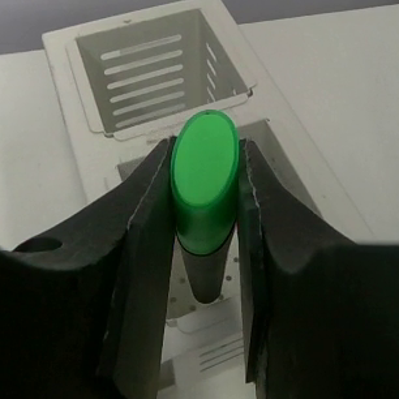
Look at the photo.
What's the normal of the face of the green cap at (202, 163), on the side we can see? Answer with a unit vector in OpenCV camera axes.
[-0.06, -0.38, -0.92]
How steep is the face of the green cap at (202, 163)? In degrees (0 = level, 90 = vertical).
9°
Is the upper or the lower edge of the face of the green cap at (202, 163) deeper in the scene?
the upper edge
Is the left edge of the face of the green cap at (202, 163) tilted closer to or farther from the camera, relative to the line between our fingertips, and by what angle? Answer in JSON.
{"direction": "farther", "degrees": 1}
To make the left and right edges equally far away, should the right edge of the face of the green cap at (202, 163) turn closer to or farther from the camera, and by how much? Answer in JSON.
{"turn": "farther", "degrees": 3}
